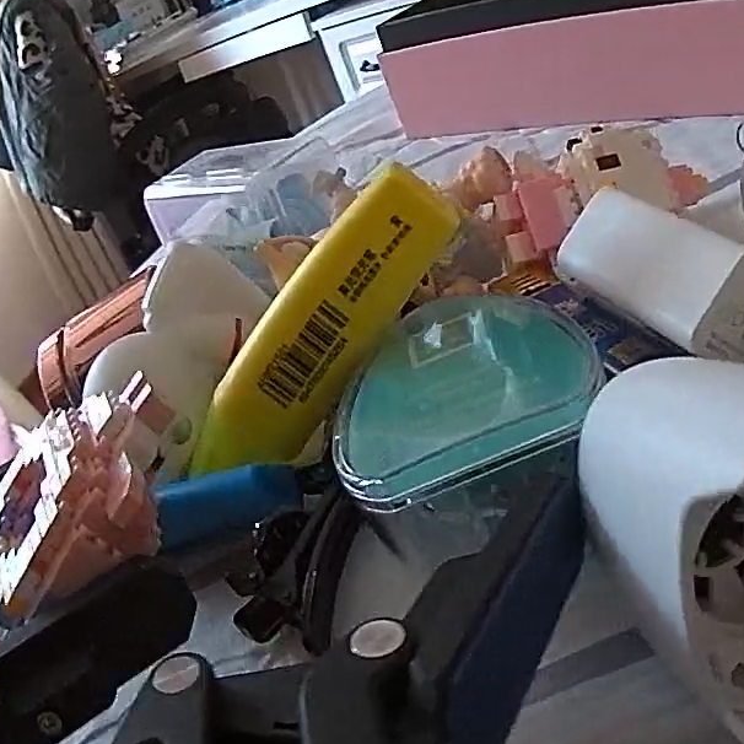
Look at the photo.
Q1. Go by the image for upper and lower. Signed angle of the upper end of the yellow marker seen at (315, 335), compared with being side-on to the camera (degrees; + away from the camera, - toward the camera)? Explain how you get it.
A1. Ends: upper (434, 186); lower (210, 492)
Axis, lower to upper (right, down, forward): x=0.58, y=-0.69, z=-0.44
Result: -28

